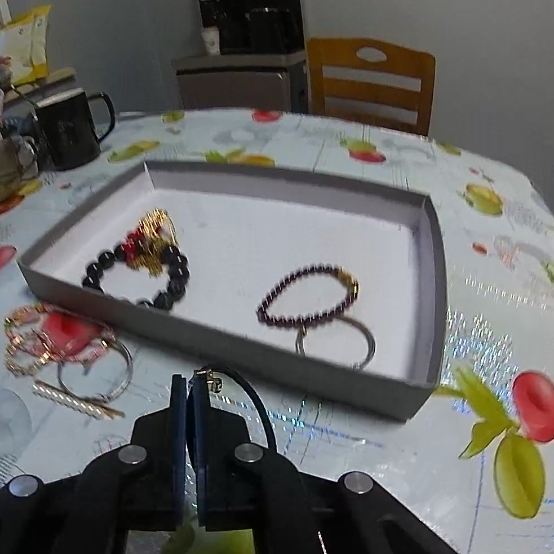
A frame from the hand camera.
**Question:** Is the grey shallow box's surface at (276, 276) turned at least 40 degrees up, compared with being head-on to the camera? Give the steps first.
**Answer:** Normal (right, down, forward): (0.00, -0.74, -0.67)
Result: yep

